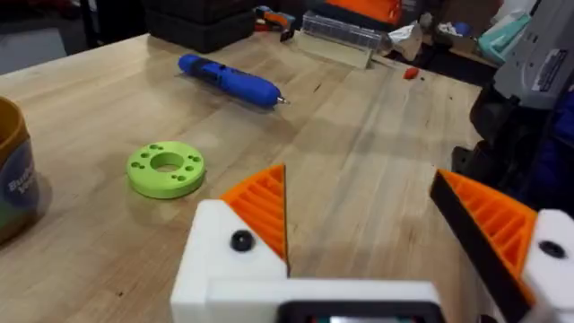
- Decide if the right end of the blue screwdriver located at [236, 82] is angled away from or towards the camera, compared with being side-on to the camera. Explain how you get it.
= Ends: right [288, 104]; left [179, 59]
Axis, left to right (right, down, forward): [0.86, 0.41, -0.29]
Result: towards
